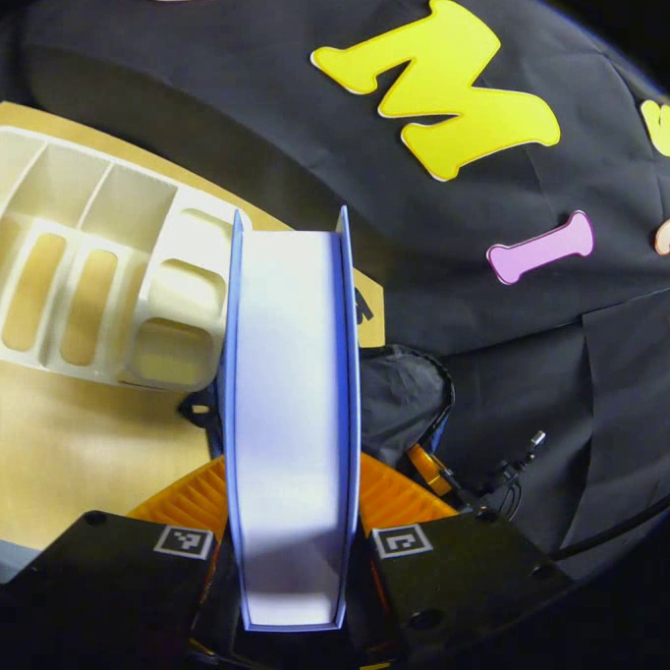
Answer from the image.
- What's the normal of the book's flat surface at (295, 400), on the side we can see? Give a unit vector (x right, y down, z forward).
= [0.16, -0.19, -0.97]
